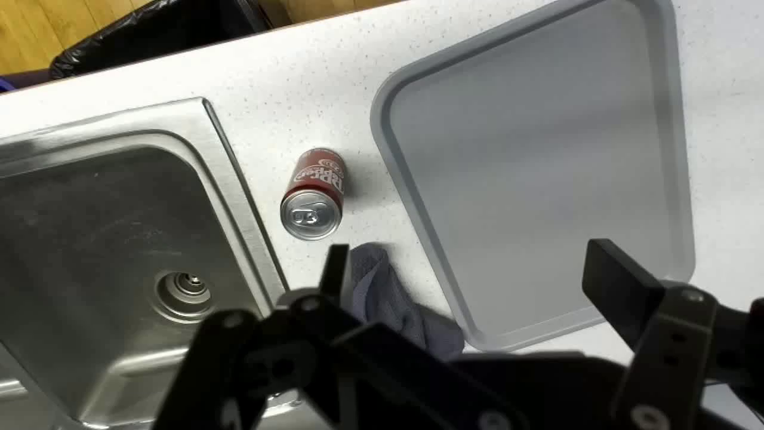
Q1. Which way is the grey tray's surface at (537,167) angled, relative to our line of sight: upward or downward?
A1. Downward

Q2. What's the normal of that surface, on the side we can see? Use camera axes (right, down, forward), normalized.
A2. [0.02, 0.47, -0.88]

